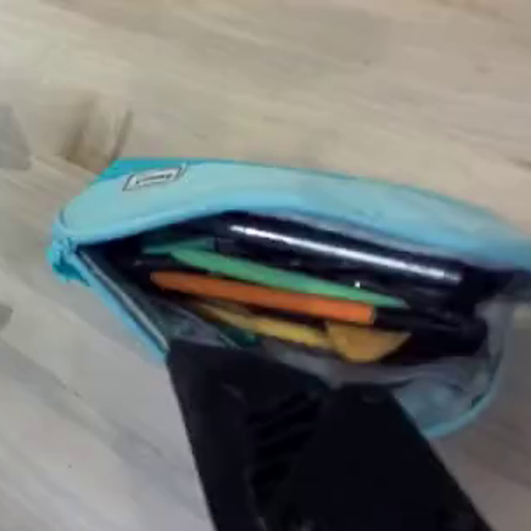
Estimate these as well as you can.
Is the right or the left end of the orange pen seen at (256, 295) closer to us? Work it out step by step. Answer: Ends: right (375, 317); left (150, 276)
Axis, left to right (right, down, forward): [0.95, 0.17, -0.26]
Result: Right
